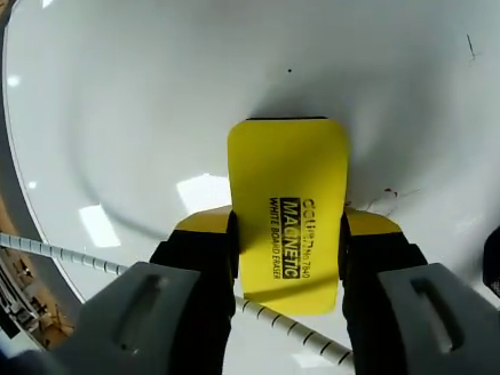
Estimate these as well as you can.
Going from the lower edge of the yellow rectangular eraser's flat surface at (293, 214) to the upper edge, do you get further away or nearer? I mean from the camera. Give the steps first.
Normal (right, down, forward): (-0.15, 0.31, -0.94)
Result: Nearer
